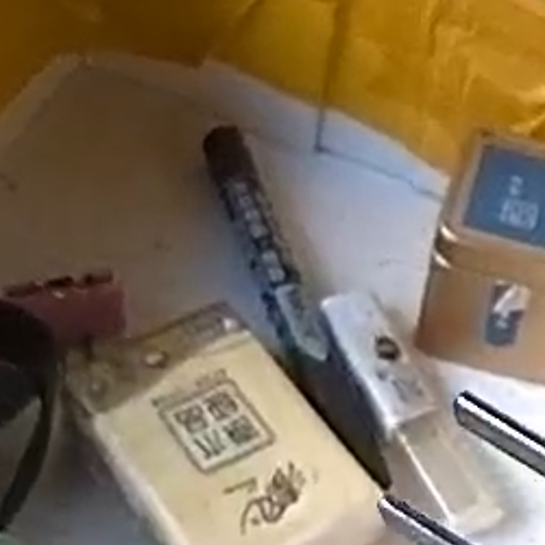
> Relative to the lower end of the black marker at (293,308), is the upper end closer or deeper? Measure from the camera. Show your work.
Ends: upper (213,127); lower (379,487)
Axis, lower to upper (right, down, forward): [-0.33, -0.73, 0.60]
Result: deeper
